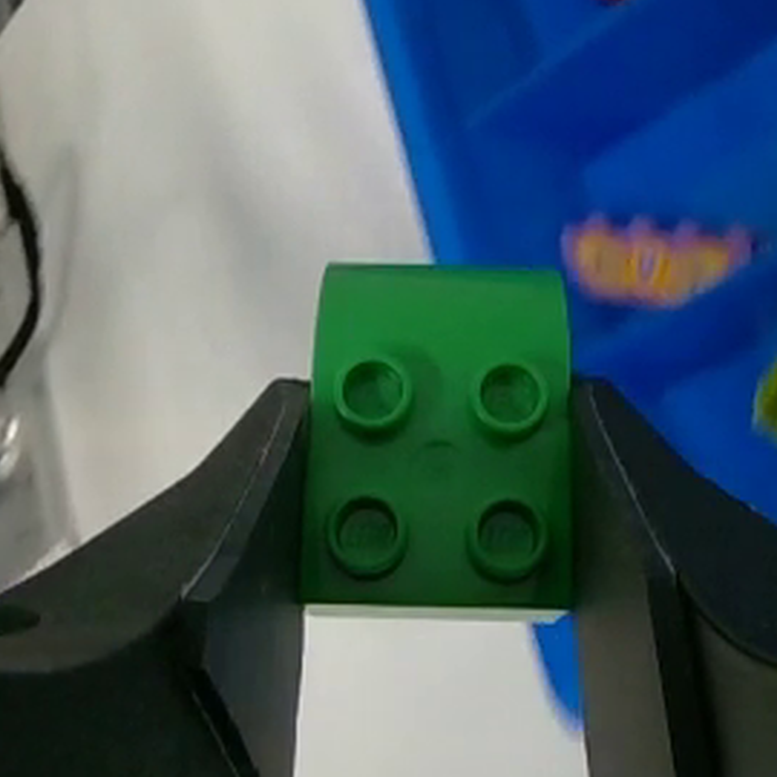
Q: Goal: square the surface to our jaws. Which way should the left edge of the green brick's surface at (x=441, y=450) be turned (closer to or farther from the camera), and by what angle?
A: Turn it 1 degree farther from the camera.
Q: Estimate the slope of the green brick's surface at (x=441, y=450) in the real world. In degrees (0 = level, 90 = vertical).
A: 46 degrees.
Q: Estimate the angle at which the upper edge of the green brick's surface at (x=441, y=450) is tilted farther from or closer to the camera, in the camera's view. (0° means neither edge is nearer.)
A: 20 degrees farther from the camera.
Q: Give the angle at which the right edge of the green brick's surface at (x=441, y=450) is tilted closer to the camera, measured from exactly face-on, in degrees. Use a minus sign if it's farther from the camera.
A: 0
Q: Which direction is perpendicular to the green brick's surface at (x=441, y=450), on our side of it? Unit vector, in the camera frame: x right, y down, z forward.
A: (-0.04, -0.39, -0.92)
